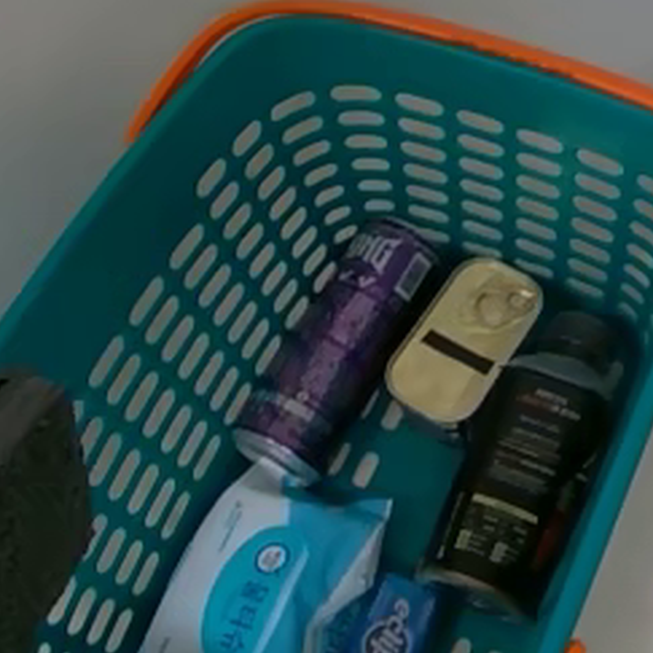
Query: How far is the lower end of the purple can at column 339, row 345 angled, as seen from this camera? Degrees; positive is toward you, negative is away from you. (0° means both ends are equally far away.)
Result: 16
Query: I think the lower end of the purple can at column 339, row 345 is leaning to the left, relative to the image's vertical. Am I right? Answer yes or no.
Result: yes
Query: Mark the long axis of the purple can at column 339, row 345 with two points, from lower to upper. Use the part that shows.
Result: column 265, row 466 and column 410, row 227
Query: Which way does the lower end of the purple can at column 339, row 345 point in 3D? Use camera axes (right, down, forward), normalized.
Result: x=-0.50, y=0.82, z=-0.27
